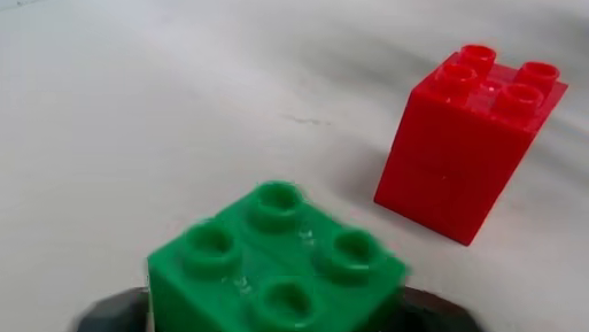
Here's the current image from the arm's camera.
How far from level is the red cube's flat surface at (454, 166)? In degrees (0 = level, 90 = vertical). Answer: 89 deg
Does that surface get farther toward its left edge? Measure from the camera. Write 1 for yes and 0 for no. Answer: 1
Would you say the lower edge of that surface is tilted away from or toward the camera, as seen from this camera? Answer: Away from the camera
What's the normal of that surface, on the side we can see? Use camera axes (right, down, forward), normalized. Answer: x=-0.55, y=0.43, z=-0.72
